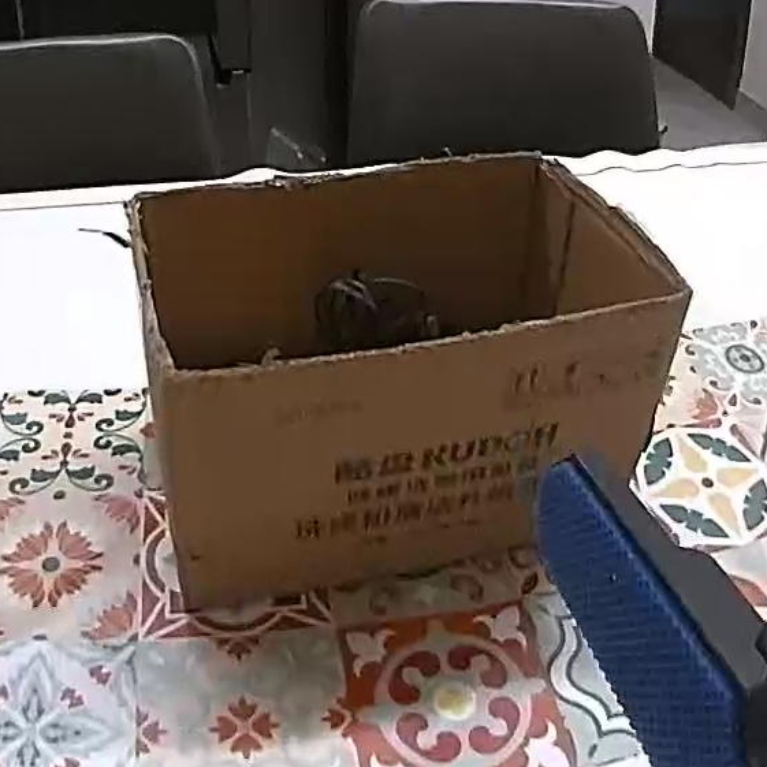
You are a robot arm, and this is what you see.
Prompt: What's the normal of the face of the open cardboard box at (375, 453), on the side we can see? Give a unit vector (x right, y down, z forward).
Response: [0.29, 0.63, -0.72]

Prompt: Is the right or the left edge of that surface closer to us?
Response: The left edge

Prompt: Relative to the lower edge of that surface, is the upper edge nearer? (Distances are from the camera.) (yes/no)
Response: Yes

